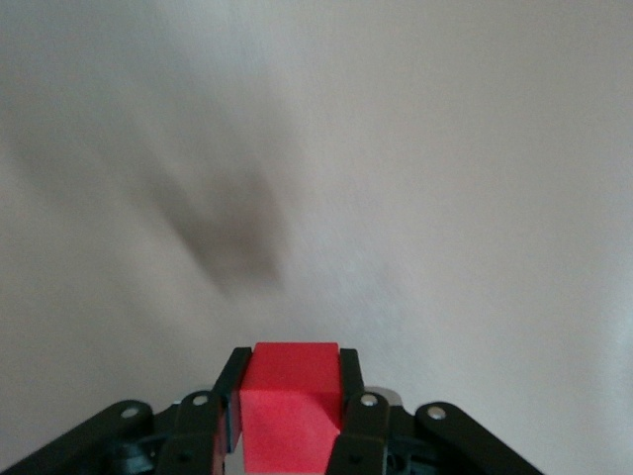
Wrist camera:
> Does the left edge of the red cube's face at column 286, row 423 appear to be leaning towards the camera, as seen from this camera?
no
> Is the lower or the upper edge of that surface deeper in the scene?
lower
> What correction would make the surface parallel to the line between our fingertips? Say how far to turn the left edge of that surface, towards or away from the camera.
turn it 4 degrees towards the camera
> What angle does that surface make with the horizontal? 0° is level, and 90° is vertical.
15 degrees
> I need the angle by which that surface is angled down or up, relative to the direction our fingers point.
4 degrees down
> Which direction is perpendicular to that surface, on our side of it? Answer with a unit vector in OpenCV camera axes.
[-0.08, 0.14, -0.99]
